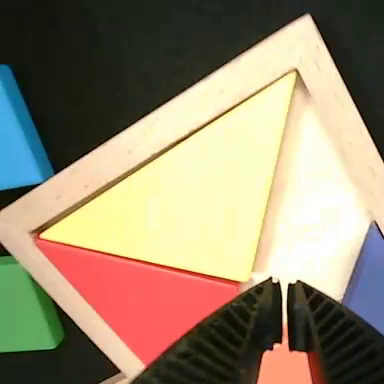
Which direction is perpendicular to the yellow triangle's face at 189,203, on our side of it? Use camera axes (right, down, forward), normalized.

x=-0.24, y=0.32, z=-0.92

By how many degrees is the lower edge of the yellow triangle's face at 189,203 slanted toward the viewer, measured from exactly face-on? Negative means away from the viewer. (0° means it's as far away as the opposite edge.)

-20

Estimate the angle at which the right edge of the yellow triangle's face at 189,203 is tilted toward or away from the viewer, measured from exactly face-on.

15° toward the viewer.

